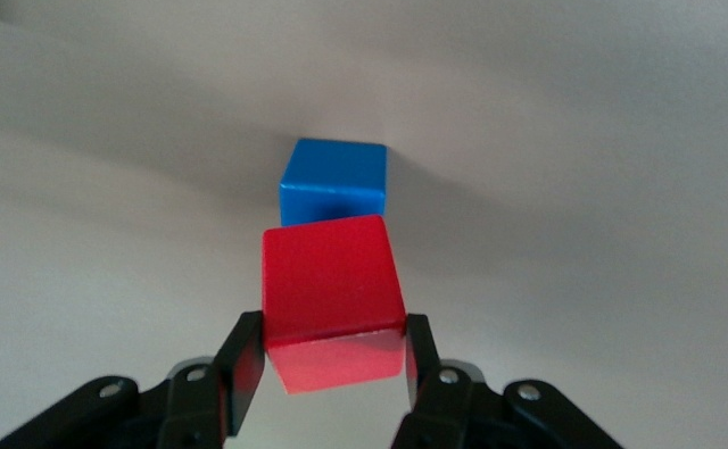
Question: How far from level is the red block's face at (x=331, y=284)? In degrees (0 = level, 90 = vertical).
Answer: 82°

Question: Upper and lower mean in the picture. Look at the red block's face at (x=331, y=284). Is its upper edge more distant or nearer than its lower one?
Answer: More distant

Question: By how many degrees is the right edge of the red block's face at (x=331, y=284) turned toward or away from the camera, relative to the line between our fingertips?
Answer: 1° toward

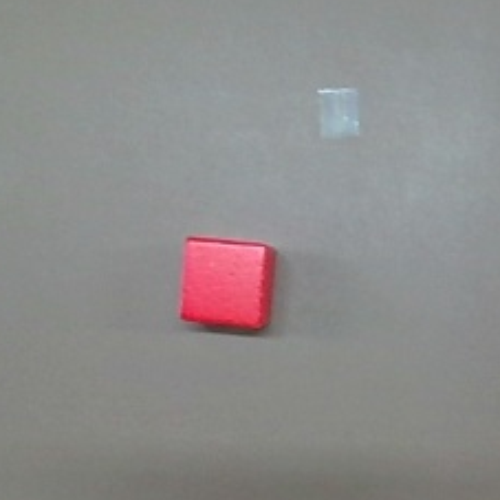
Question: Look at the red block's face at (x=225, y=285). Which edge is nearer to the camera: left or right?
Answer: Right

